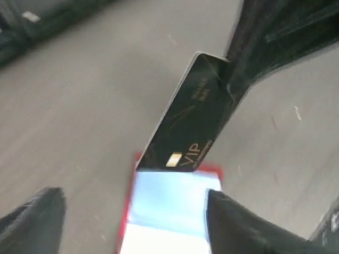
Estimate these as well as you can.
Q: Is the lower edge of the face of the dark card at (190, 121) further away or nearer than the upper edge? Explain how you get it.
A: Normal (right, down, forward): (0.31, 0.59, -0.74)
Result: further away
